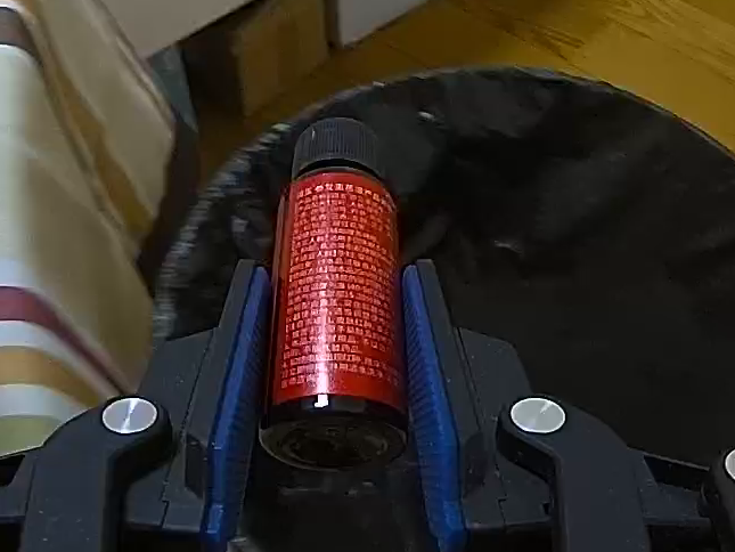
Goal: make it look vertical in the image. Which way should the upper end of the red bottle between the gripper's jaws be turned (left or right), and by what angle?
turn it 2 degrees left
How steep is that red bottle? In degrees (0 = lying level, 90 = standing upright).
1 degree
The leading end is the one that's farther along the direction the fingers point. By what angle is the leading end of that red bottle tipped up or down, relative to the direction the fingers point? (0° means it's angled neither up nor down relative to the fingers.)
26 degrees up
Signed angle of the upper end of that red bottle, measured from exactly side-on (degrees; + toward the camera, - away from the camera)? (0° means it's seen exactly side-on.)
-36
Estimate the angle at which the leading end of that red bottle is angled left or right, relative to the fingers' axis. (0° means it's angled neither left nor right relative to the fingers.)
2 degrees right
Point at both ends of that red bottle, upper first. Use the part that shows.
(342, 117) and (329, 468)
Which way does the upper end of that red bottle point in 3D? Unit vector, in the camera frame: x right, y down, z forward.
x=0.00, y=-0.81, z=0.58
